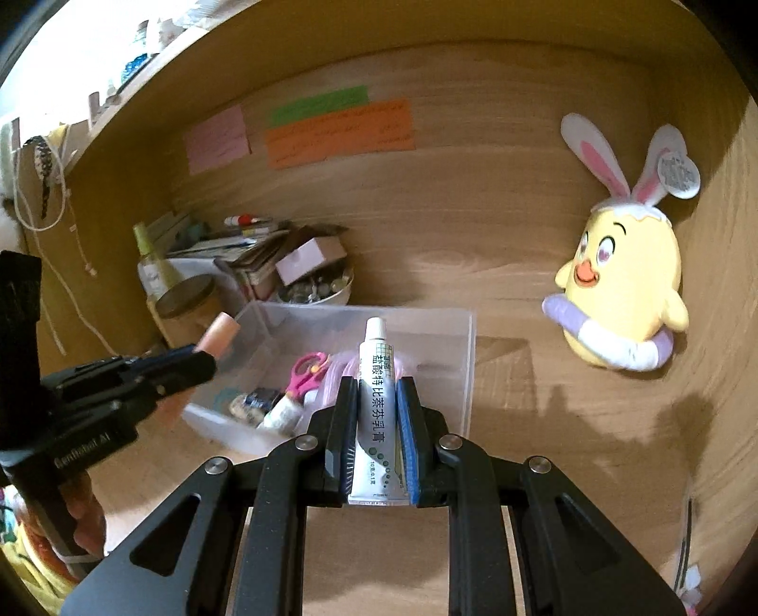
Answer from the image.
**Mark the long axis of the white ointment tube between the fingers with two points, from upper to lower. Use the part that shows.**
[374, 317] and [378, 505]

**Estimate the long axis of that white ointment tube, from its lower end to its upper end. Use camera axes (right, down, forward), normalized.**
(-0.02, -0.75, 0.66)

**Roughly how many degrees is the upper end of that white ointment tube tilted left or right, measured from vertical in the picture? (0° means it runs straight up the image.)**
1 deg left.

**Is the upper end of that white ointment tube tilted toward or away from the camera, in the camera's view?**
Away.

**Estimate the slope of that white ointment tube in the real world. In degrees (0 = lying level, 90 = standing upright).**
14 deg.

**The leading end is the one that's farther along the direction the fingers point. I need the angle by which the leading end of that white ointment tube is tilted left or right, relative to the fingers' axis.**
1 deg left.

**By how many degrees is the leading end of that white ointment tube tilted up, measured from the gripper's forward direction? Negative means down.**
35

